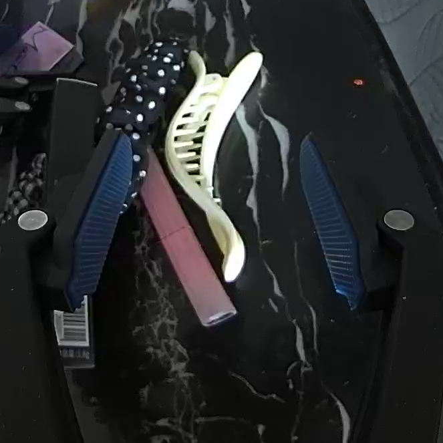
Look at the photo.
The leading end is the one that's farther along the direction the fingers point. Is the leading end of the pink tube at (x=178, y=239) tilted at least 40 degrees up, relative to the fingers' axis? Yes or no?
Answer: No
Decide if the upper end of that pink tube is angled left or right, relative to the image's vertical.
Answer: Left
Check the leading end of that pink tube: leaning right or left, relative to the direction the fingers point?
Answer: Left
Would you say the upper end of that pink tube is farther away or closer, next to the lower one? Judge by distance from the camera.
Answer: Farther away
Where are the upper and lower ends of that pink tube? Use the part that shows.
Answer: (x=139, y=153) and (x=222, y=322)
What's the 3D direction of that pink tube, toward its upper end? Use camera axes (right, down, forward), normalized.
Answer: (-0.45, -0.83, 0.34)
